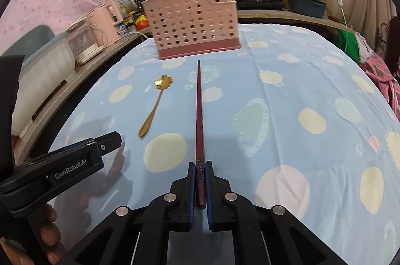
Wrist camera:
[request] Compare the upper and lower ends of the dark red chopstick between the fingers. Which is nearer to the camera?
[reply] The lower end
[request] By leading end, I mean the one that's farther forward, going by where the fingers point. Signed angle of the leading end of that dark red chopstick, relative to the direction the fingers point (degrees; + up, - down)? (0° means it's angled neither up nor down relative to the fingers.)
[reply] 31
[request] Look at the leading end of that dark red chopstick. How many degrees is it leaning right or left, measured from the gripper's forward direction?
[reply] Left by 1°
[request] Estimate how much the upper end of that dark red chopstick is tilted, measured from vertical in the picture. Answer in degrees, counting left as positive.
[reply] 1
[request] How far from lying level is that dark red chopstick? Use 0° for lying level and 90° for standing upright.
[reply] 3°
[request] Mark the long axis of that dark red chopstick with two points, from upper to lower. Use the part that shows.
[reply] x=198, y=60 and x=200, y=209
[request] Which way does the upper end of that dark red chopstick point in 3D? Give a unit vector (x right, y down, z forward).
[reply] x=-0.01, y=-0.74, z=0.68
